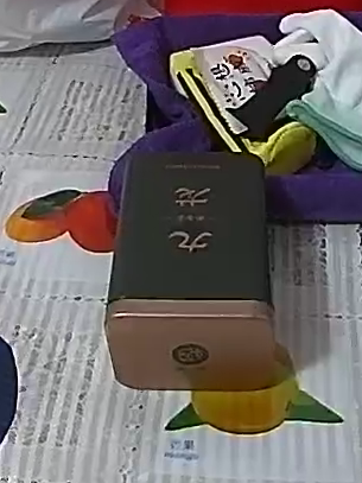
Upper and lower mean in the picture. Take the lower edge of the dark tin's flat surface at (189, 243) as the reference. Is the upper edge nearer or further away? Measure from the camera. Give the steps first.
Normal (right, down, forward): [-0.05, -0.68, -0.73]
Result: further away
